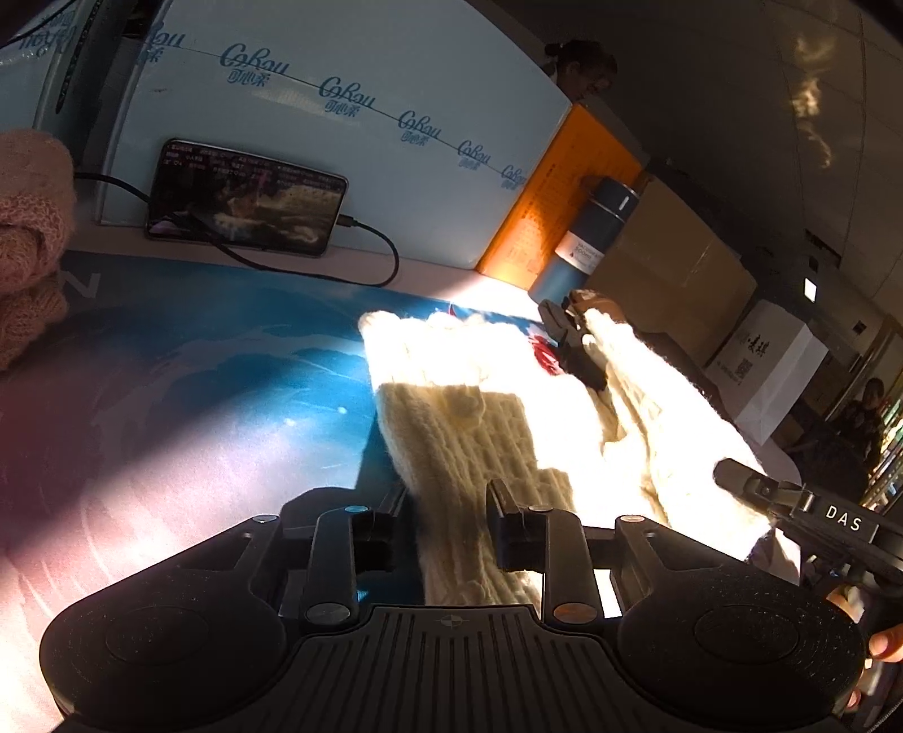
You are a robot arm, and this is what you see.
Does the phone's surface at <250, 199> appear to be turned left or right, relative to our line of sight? right
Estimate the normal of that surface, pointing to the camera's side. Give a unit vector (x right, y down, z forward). [0.66, 0.45, -0.60]
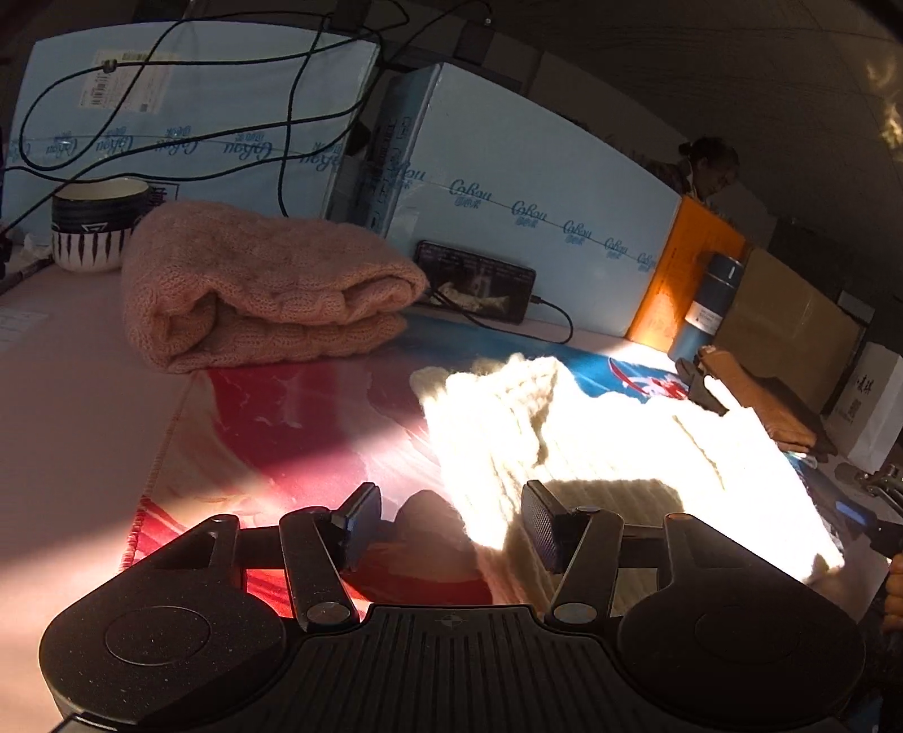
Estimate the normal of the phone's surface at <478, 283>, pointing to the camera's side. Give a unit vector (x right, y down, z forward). [0.39, 0.30, -0.87]
